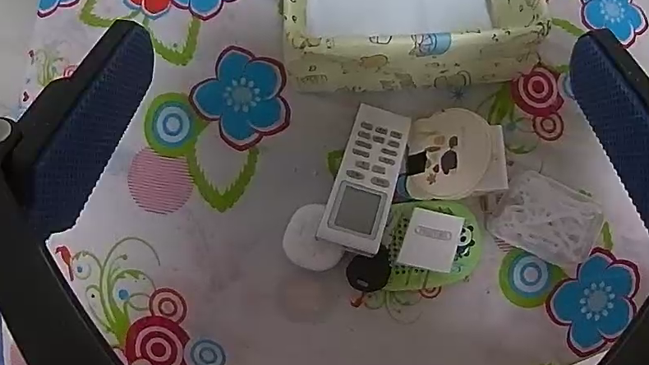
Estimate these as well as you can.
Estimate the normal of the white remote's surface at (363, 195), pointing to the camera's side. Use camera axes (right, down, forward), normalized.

[0.11, -0.35, -0.93]

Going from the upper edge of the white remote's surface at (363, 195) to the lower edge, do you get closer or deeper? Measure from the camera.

closer

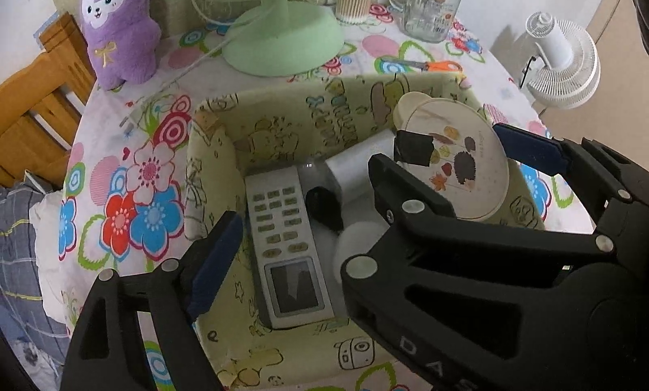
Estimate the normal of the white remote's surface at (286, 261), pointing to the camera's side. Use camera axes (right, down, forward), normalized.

[0.00, -0.33, -0.94]

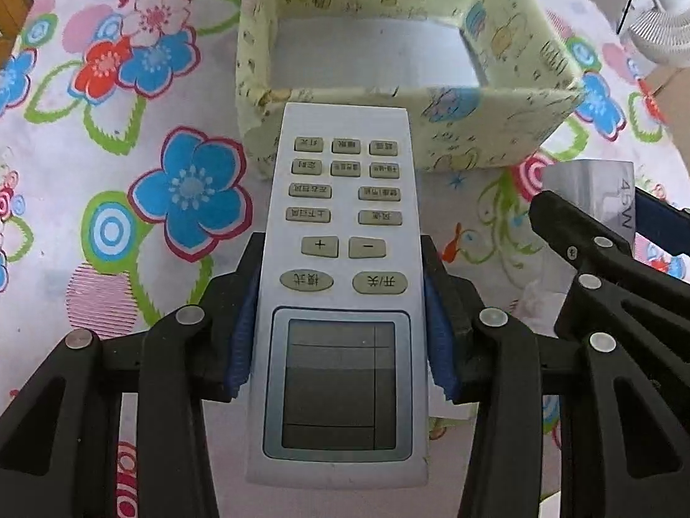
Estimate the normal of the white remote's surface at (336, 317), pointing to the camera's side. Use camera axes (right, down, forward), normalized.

[0.06, -0.36, -0.93]

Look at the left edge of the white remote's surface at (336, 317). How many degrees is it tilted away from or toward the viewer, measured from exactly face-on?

toward by 2 degrees

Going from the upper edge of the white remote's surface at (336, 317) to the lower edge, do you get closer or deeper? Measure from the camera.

closer

